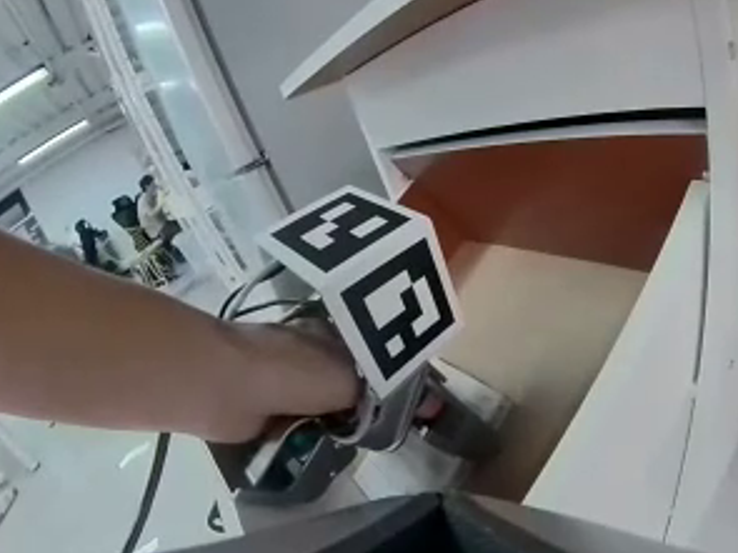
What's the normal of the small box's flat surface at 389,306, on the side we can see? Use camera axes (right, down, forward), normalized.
x=0.48, y=0.14, z=-0.87

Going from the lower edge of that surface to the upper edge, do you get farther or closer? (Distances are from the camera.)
closer

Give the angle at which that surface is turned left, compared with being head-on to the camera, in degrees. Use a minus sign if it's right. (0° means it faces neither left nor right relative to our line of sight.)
-32

